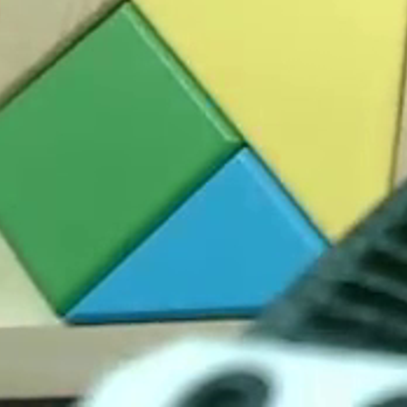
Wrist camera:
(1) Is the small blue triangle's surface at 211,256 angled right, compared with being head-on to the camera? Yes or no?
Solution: no
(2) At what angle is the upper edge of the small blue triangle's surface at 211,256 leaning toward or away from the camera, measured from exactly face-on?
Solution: 7° away
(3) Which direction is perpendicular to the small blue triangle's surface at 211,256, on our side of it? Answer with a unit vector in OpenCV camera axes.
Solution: (-0.50, -0.15, -0.85)
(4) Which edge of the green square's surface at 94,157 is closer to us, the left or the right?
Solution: right
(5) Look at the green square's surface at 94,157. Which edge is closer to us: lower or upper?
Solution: lower
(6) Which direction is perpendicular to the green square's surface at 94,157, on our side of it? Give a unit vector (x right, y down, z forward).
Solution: (-0.49, -0.14, -0.86)
